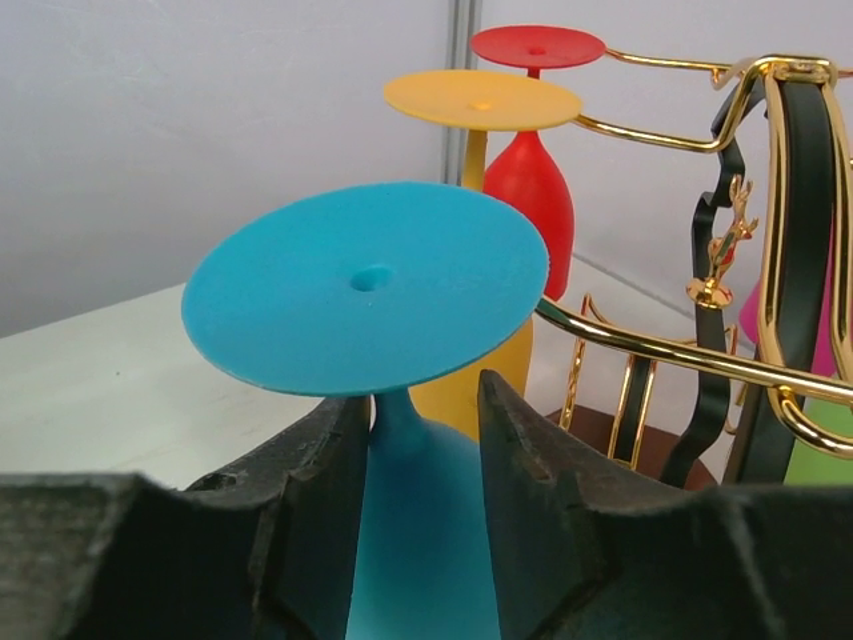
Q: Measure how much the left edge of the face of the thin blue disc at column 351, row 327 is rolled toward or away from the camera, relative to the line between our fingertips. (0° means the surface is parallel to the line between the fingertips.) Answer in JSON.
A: {"direction": "away", "degrees": 3}
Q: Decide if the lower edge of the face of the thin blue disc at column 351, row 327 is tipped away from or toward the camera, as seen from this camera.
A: toward
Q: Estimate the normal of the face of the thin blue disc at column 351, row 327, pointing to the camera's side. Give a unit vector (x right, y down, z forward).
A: (-0.05, -0.72, -0.69)
